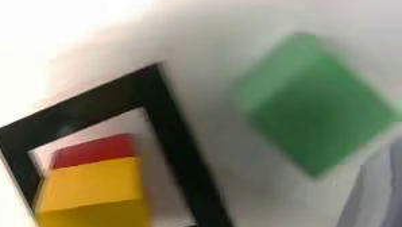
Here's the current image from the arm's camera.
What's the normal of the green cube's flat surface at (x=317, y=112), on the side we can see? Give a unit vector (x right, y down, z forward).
(0.11, 0.31, -0.95)
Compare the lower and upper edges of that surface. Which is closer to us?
The upper edge.
